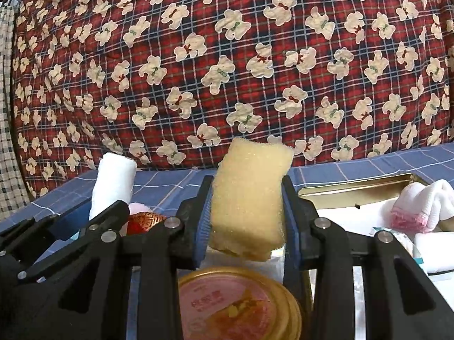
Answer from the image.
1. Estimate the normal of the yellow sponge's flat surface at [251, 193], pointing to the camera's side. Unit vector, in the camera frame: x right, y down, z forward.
x=-0.05, y=-0.52, z=-0.85
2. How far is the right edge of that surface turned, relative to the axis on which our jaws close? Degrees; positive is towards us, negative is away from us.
0
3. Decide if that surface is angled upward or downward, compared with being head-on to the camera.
up
